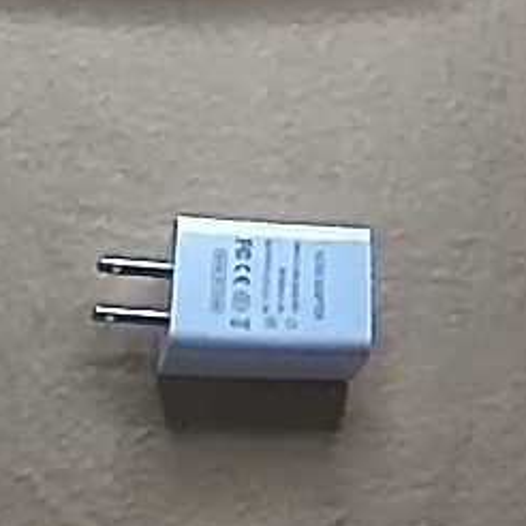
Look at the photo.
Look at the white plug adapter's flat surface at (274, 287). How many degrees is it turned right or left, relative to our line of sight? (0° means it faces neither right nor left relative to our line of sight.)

12° right

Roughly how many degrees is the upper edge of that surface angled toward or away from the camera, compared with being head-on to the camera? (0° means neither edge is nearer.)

21° away

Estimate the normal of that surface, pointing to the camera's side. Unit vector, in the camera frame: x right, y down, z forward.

x=0.18, y=-0.36, z=-0.91

